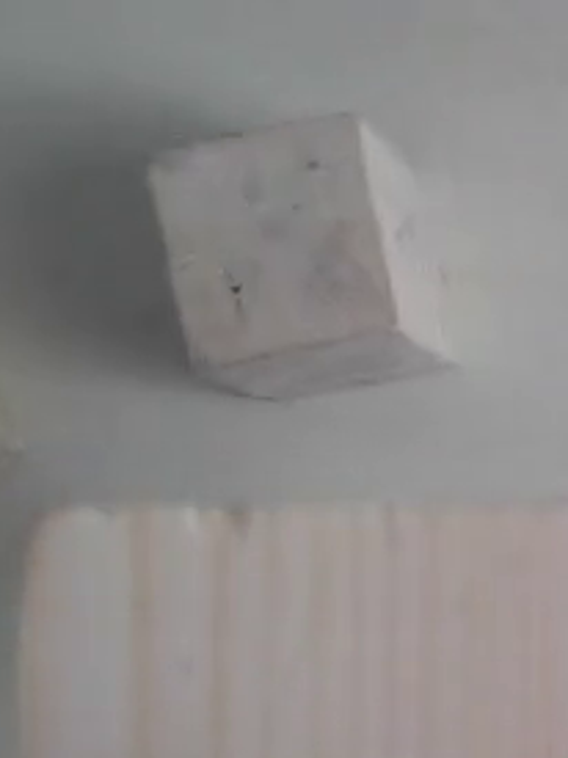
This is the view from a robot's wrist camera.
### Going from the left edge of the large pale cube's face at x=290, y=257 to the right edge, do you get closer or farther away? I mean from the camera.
Closer.

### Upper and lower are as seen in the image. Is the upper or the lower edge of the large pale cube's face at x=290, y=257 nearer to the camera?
Lower.

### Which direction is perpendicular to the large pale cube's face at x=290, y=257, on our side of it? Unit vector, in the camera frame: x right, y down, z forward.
[-0.37, -0.17, -0.91]

